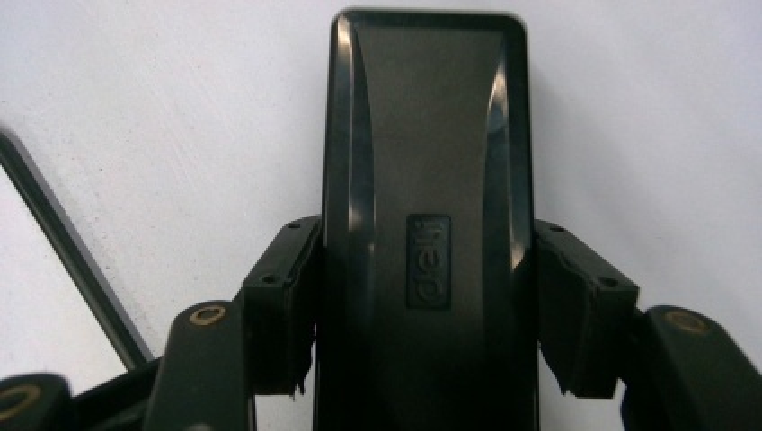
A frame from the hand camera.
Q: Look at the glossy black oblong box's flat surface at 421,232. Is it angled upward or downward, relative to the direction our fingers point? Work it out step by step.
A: Normal (right, down, forward): (0.01, -0.12, -0.99)
Fingers: (-0.01, -0.31, 0.95)
Result: Up
